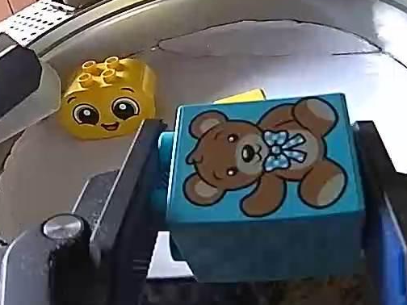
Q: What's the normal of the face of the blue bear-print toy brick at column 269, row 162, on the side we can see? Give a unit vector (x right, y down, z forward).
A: (-0.16, -0.56, -0.81)
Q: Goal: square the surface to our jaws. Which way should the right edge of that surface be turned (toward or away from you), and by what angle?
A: Turn it 5 deg away from me
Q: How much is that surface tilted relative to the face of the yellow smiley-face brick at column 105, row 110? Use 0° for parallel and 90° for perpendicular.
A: 73 deg
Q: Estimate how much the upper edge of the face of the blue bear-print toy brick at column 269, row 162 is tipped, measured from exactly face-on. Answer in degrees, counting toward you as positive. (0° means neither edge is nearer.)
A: -33
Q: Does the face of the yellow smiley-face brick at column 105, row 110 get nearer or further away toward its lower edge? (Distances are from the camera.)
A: Further away
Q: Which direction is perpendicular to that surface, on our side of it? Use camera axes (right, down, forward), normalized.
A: (0.04, 0.61, -0.79)
